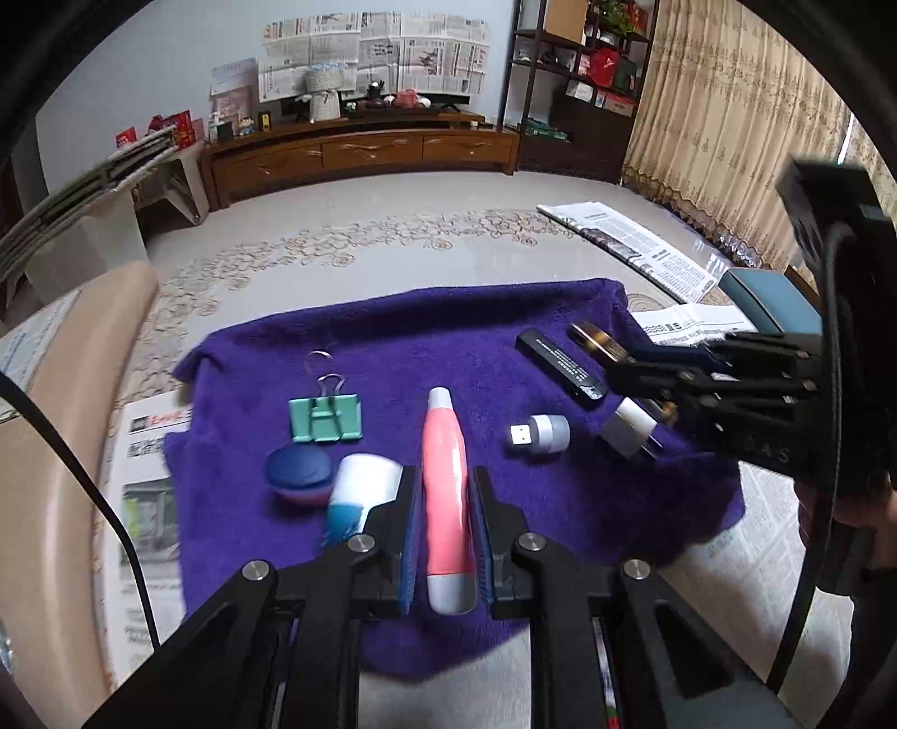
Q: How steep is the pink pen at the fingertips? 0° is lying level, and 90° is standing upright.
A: 6 deg.
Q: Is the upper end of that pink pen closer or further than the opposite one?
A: Further.
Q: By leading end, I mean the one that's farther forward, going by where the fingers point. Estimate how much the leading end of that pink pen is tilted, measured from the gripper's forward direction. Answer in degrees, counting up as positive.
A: 42
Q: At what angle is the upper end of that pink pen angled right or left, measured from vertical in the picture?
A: Left by 3 deg.
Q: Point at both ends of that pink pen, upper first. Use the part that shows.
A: (440, 387) and (453, 614)
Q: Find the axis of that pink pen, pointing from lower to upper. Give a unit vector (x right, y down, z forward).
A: [-0.06, -0.80, 0.60]
